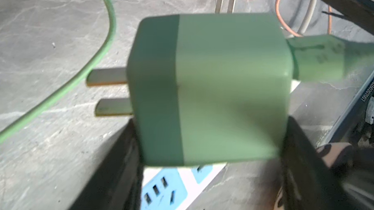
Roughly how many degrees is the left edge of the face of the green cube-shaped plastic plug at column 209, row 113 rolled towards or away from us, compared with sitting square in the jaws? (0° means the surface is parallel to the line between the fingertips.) 3 degrees towards
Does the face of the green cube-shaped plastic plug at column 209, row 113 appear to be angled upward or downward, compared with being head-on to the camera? down
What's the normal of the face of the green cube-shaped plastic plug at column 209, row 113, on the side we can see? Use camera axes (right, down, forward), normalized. [-0.01, 0.73, -0.68]
